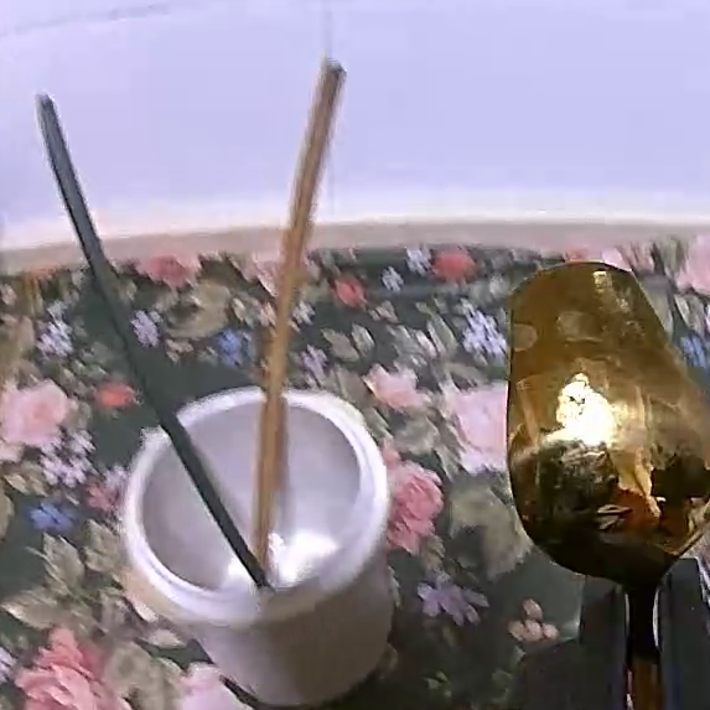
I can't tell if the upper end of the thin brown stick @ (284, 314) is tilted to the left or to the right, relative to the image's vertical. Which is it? Right.
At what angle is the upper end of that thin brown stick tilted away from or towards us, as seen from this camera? 3° towards.
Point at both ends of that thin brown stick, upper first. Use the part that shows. (334, 61) and (261, 571)
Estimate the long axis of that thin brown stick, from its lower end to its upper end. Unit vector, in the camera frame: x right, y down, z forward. [0.14, -0.99, -0.09]
